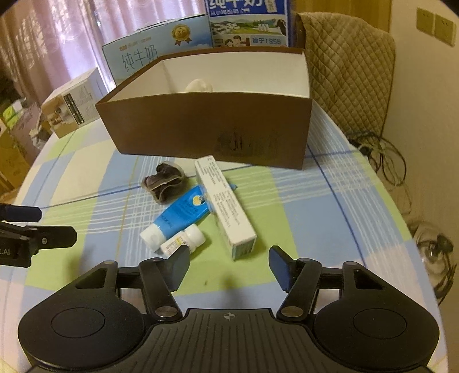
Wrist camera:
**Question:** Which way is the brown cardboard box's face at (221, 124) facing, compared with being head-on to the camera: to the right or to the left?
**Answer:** Left.

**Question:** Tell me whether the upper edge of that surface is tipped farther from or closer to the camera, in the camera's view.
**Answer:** Closer.

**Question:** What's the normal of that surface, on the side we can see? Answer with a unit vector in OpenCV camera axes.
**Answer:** x=-0.26, y=0.77, z=-0.59

